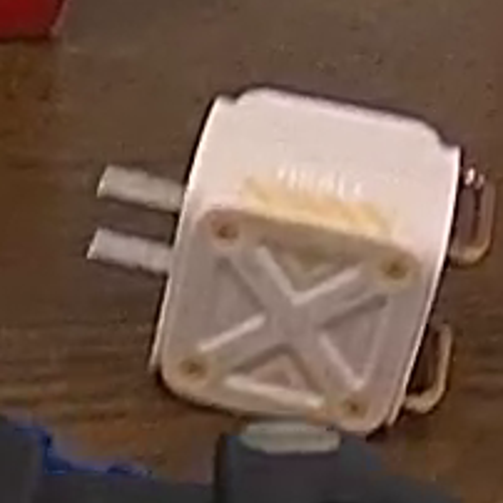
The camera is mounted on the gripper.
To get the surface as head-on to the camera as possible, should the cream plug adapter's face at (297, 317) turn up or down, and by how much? turn it up by 37 degrees
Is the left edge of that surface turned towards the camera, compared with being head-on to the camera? no
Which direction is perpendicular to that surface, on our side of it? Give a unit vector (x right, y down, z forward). x=-0.16, y=0.57, z=-0.81
